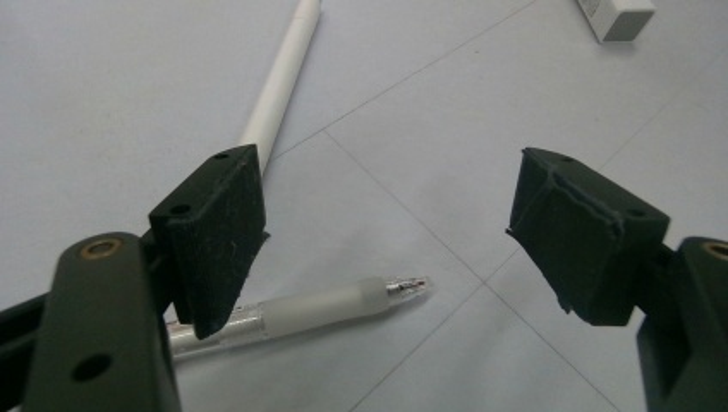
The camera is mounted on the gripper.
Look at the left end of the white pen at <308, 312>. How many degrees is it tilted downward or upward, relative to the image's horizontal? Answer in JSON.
{"direction": "down", "degrees": 14}
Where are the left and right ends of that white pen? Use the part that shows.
<170, 346> and <430, 281>
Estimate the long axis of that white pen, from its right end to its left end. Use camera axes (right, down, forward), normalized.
(-0.97, 0.22, -0.12)
